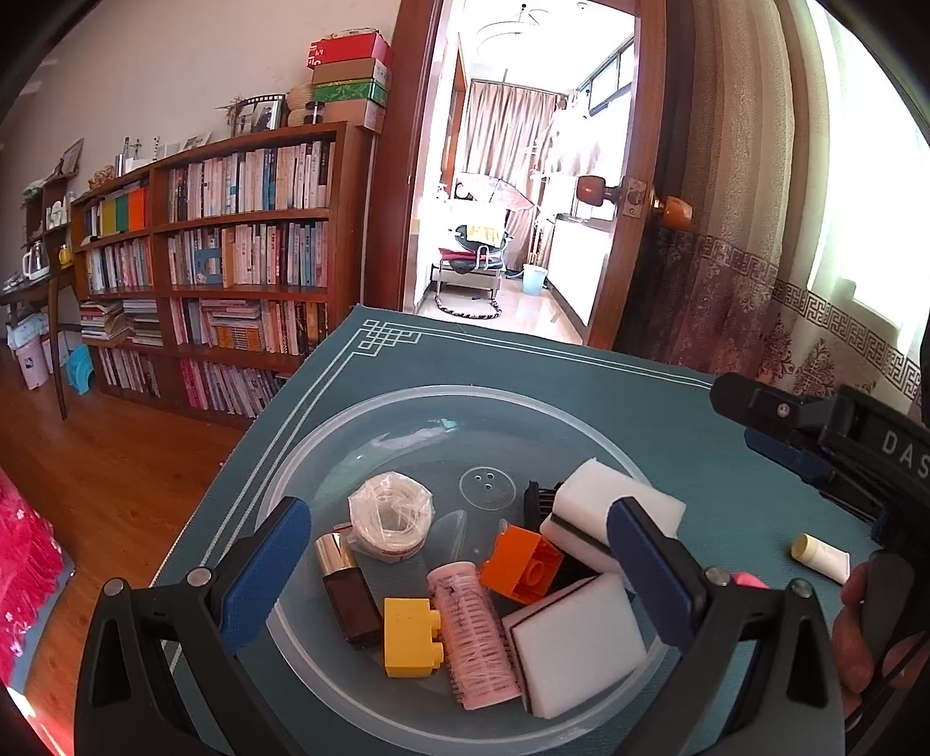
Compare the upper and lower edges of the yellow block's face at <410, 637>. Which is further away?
Upper

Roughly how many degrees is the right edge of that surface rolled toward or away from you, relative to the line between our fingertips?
7° away

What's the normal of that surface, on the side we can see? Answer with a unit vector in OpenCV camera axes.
x=0.15, y=-0.83, z=-0.54

